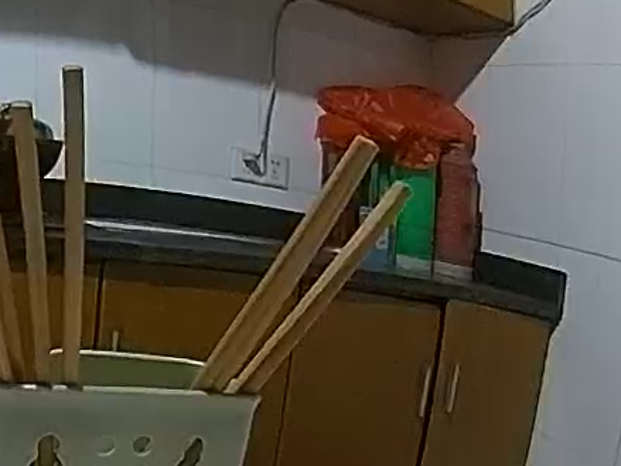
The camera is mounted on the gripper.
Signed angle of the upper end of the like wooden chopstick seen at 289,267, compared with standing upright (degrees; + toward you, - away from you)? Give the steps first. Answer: Ends: upper 370,139; lower 203,394
Axis, lower to upper (right, down, forward): [0.57, -0.82, -0.07]
Up: [0.15, -0.99, 0.00]
Result: 5
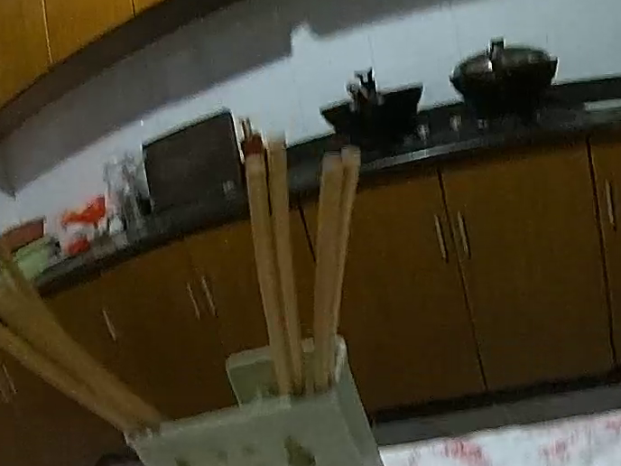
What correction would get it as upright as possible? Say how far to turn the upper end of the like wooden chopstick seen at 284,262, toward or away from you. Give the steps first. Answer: Ends: upper 275,136; lower 300,388
Axis, lower to upper (right, down, forward): [-0.06, -0.86, -0.50]
Up: [-0.28, -0.94, -0.17]
Result: turn it 22° away from me
